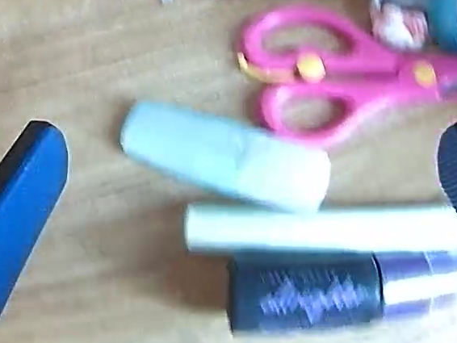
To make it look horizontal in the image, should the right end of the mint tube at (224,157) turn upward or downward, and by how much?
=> turn it up by 17 deg
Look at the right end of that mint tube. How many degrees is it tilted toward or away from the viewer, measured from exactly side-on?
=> toward by 8 deg
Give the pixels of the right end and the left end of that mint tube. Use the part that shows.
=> (328,187) and (122,122)
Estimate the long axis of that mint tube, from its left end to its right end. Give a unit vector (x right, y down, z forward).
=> [0.95, 0.30, -0.11]
